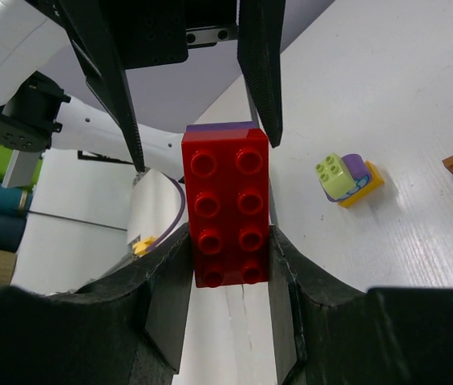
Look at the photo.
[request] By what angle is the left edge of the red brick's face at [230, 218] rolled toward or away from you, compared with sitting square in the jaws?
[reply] toward by 4°
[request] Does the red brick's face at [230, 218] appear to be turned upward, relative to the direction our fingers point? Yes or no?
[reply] yes
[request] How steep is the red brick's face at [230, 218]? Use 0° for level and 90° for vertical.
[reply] 65°
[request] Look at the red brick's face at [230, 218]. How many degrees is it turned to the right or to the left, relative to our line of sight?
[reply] right by 2°
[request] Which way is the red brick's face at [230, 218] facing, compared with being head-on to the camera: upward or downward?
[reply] down
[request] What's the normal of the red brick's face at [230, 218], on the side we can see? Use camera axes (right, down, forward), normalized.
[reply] [0.02, 0.35, -0.94]
